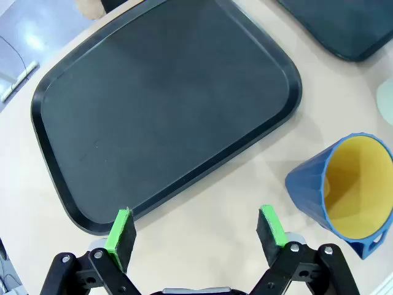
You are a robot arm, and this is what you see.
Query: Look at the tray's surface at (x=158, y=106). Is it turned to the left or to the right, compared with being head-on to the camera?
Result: To the left.
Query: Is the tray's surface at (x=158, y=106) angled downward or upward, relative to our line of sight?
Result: Upward.
